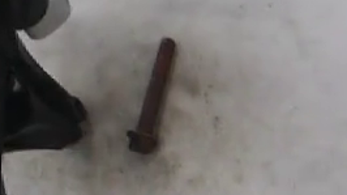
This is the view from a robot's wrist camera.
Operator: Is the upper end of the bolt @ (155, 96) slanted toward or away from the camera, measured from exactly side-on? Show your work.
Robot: Ends: upper (170, 39); lower (140, 153)
Axis, lower to upper (right, down, forward): [0.23, -0.91, 0.34]
Result: Away
